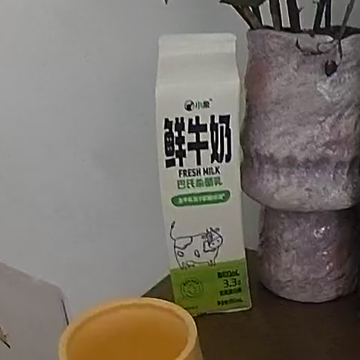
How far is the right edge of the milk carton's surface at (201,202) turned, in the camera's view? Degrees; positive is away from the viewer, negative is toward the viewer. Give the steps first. Normal (right, down, forward): [0.01, 0.28, -0.96]
Result: 3
